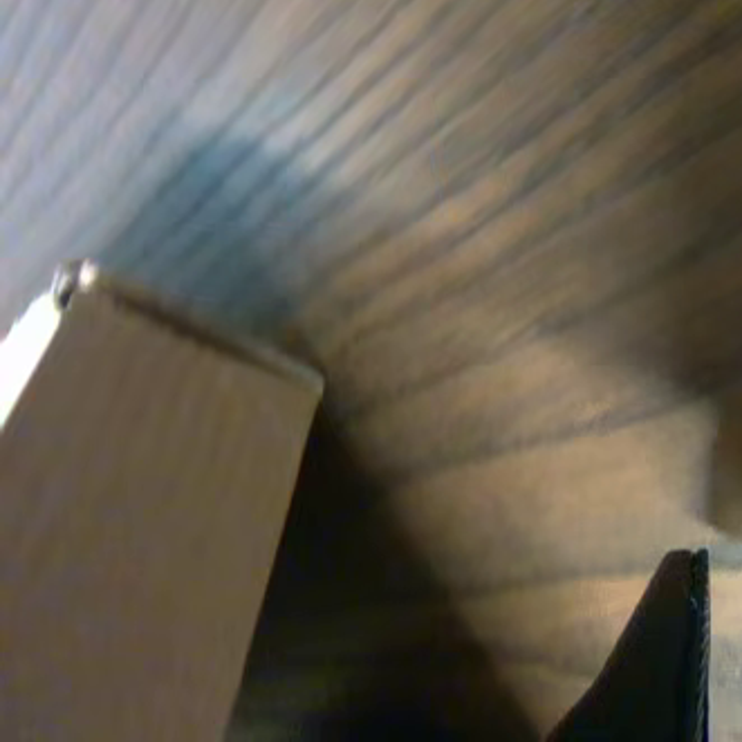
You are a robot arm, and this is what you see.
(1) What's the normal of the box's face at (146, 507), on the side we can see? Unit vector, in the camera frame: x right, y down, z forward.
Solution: (0.59, -0.32, -0.74)
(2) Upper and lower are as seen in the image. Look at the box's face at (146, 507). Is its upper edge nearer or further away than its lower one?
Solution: further away
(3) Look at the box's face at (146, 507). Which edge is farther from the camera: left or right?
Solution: right
